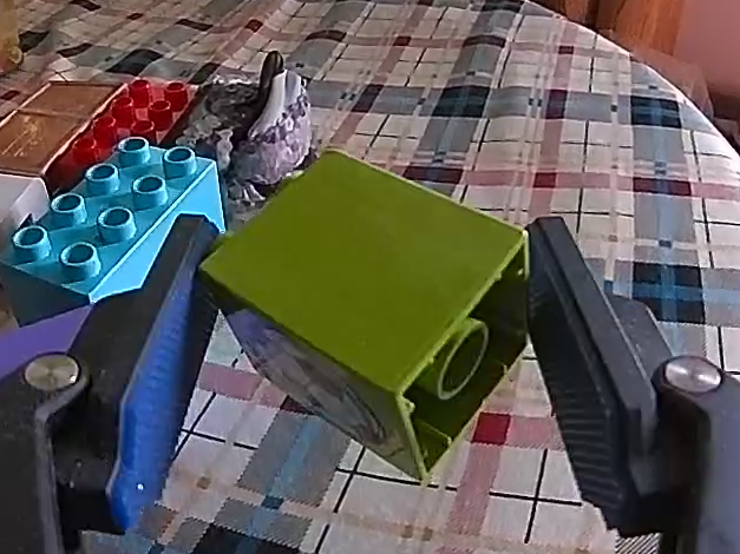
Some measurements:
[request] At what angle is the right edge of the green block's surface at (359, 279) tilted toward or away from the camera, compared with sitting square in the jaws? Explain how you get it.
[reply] Normal (right, down, forward): [-0.15, -0.61, -0.78]
Line between the fingertips: [1.00, 0.00, 0.01]
Result: Toward by 9°
